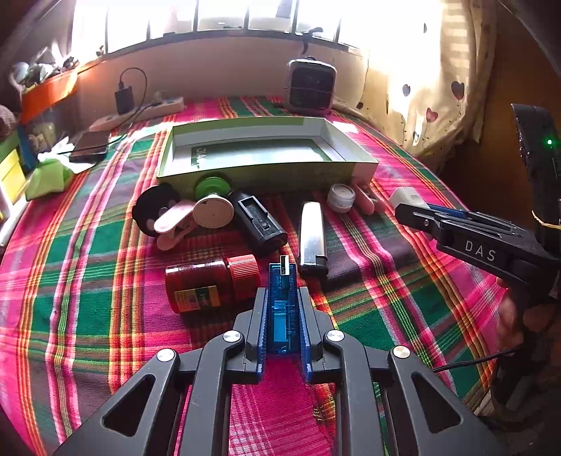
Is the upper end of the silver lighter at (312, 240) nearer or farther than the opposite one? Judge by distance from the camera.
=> Farther
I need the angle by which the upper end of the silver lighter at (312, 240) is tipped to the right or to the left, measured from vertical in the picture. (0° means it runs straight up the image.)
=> 3° left
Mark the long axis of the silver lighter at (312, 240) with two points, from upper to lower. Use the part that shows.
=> (310, 201) and (314, 279)
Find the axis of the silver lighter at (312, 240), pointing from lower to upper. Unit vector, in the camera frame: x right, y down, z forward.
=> [0.07, -0.71, 0.70]
